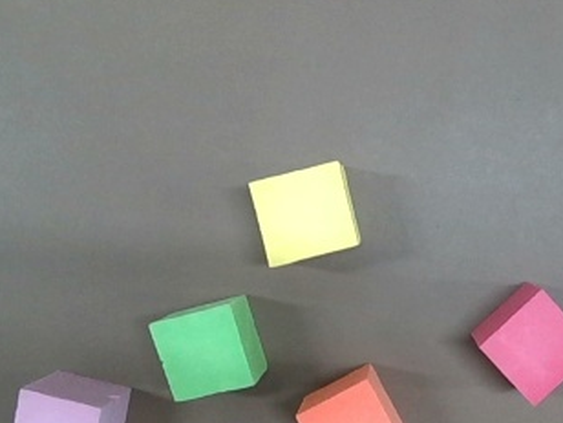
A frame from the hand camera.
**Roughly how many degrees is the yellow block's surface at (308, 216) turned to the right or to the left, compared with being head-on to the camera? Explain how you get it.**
Normal (right, down, forward): [-0.18, -0.02, -0.98]
Result: 9 degrees left

